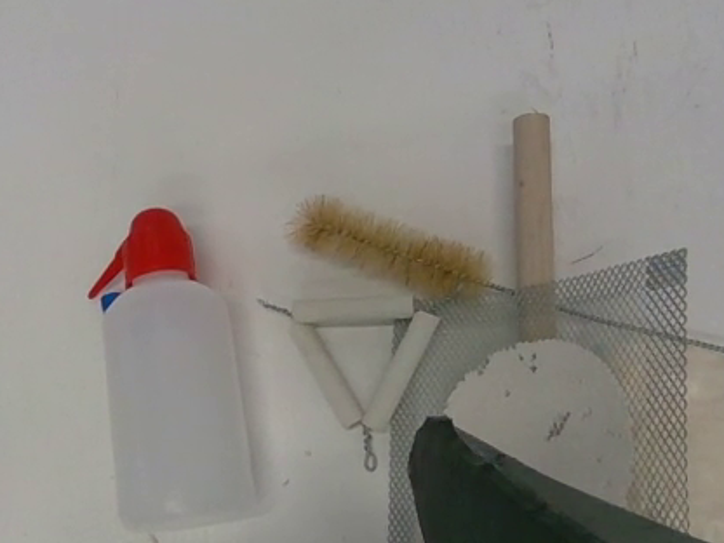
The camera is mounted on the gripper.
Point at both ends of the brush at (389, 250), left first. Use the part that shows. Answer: (295, 216) and (486, 285)
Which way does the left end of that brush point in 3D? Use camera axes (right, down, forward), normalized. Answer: x=-0.87, y=-0.35, z=0.35
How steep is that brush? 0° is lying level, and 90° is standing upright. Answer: 2 degrees.
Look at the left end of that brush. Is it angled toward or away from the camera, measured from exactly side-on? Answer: Away.
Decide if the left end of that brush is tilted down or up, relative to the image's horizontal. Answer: Up.
